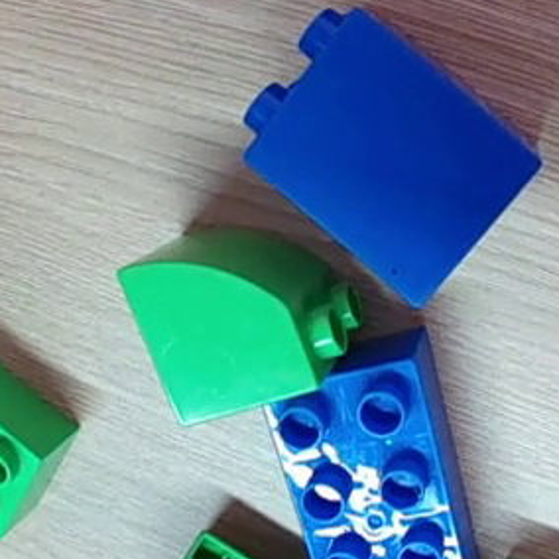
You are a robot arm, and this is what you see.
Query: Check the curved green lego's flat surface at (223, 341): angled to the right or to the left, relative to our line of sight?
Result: To the left.
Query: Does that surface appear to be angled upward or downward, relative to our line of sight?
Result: Downward.
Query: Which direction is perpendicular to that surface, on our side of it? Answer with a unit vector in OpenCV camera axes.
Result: (-0.28, 0.25, -0.93)
